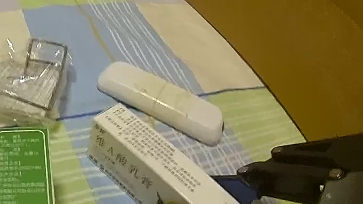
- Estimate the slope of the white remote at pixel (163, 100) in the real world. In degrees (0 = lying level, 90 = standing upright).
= 1°.
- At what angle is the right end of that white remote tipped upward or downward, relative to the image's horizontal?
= 27° down.
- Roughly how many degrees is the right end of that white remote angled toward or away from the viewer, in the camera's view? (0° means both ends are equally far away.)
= 5° toward.
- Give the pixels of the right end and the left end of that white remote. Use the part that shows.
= (223, 132) and (101, 71)
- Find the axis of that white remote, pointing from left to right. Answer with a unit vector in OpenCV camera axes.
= [0.90, 0.44, -0.04]
